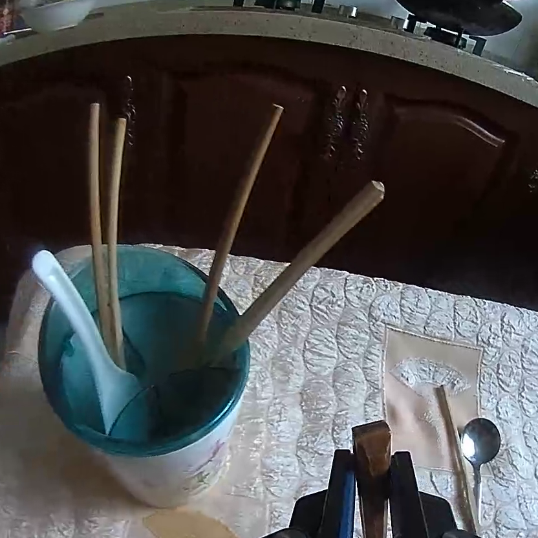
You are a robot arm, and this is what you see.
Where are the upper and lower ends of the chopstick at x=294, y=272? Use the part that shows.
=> x=382, y=185 and x=211, y=364
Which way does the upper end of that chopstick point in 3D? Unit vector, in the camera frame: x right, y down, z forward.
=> [0.57, -0.65, -0.50]
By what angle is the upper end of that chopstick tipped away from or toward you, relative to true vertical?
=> 4 degrees away.
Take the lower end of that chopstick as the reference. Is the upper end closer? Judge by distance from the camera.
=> Yes.
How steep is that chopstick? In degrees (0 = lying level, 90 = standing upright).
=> 59 degrees.
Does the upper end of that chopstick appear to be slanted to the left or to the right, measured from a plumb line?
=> Right.
